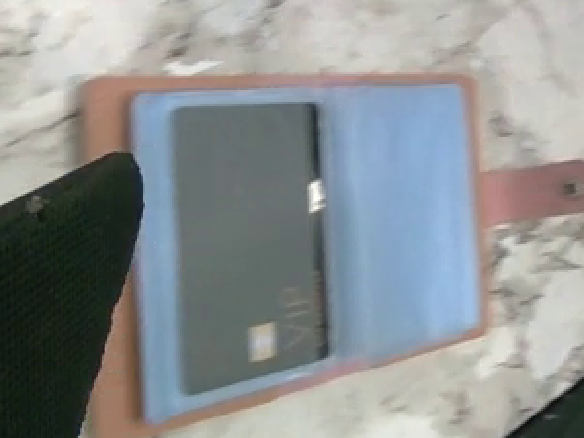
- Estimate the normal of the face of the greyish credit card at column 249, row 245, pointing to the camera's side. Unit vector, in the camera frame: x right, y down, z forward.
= [0.55, 0.06, -0.84]
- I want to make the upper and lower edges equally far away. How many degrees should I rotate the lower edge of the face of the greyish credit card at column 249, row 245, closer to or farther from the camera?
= Turn it closer to the camera by 5 degrees.
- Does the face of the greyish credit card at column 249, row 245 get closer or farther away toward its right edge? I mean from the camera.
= Farther away.
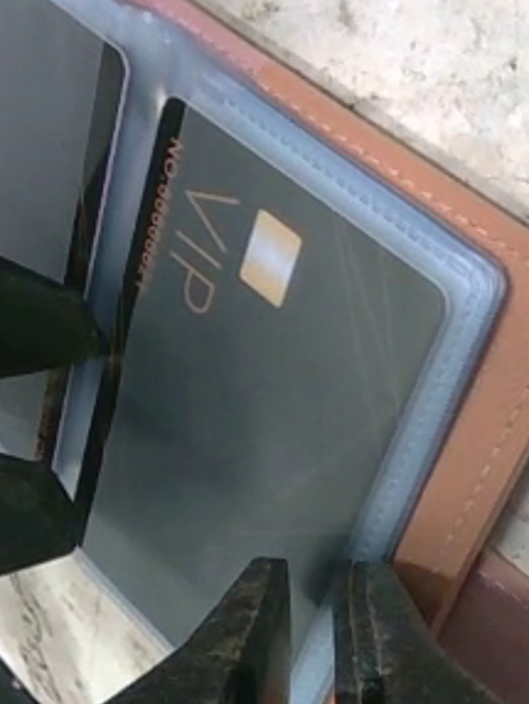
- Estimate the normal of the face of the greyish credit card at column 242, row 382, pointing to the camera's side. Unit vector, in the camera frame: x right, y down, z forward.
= [-0.71, 0.17, -0.69]
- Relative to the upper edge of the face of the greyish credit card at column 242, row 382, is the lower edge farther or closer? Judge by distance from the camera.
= Farther.
